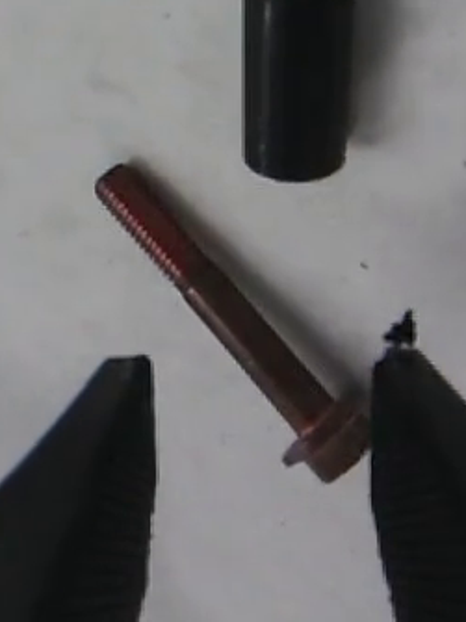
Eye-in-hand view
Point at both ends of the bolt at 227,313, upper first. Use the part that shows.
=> 107,171 and 353,465
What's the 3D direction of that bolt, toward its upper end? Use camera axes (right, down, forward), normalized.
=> [-0.65, -0.76, 0.09]
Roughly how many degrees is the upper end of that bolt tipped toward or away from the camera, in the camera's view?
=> 6 degrees away
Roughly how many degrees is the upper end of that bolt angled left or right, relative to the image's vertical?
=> 40 degrees left
